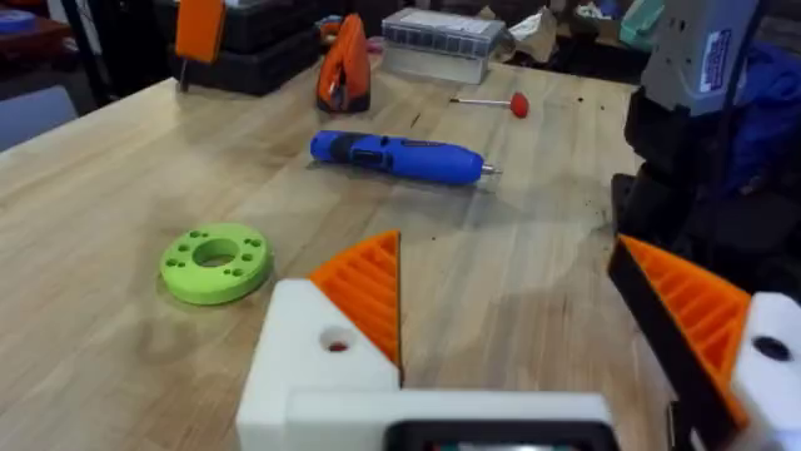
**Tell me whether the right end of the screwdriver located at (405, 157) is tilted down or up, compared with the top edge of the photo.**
Down.

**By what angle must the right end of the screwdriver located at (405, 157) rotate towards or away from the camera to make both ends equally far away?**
Turn it away from the camera by 12°.

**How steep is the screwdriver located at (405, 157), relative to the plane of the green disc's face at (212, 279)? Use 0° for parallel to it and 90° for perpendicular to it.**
1°.

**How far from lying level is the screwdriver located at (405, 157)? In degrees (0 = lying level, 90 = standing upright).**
2°.

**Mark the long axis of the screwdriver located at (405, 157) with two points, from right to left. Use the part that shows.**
(499, 172) and (311, 141)

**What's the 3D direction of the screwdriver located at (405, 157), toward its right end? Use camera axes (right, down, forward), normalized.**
x=0.96, y=0.19, z=-0.19

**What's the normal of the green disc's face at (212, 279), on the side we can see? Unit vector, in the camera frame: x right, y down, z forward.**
x=0.05, y=-0.78, z=-0.62

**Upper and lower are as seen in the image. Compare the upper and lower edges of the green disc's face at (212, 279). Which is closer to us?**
The lower edge.

